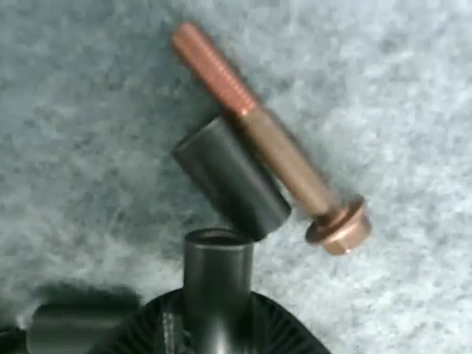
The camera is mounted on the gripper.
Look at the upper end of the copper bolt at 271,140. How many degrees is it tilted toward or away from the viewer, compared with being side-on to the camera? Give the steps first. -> Ends: upper 181,25; lower 356,247
Axis, lower to upper (right, down, forward): [-0.64, -0.76, -0.13]
Result: Toward the viewer by 8 degrees.
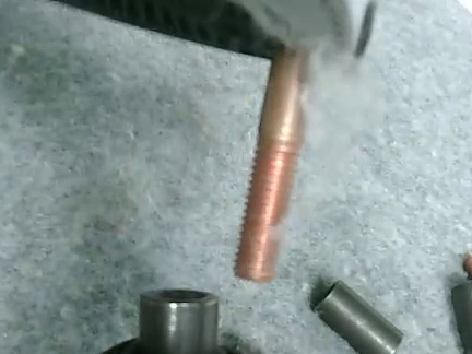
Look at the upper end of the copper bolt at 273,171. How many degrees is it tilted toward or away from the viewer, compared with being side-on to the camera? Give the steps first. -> Ends: upper 294,50; lower 254,280
Axis, lower to upper (right, down, forward): [0.16, -0.98, 0.08]
Result: Away from the viewer by 6 degrees.
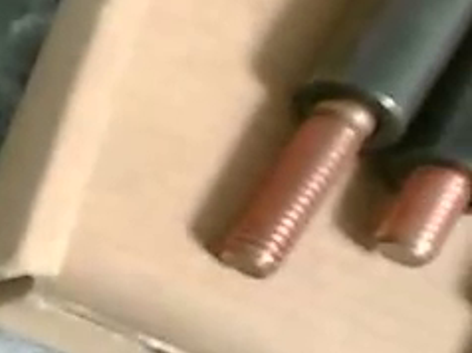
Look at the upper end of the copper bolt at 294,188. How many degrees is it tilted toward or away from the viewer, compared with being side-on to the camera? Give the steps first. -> Ends: upper 351,100; lower 240,272
Axis, lower to upper (right, down, forward): [0.47, -0.79, 0.39]
Result: Away from the viewer by 24 degrees.
